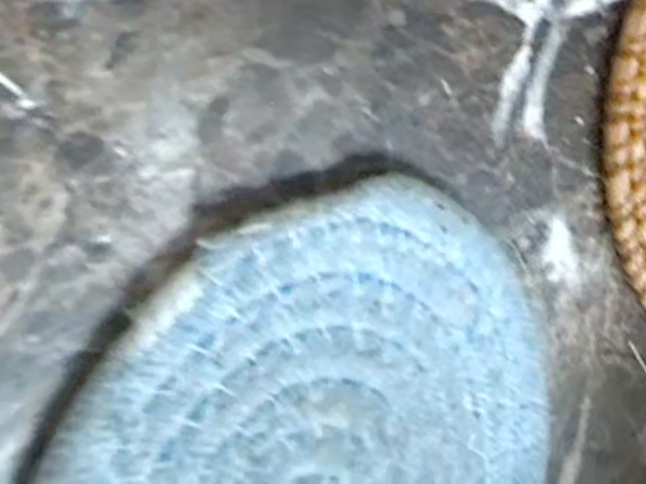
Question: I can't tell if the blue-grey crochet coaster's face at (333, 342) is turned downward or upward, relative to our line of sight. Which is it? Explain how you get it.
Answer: Normal (right, down, forward): (0.44, 0.37, -0.82)
Result: Down

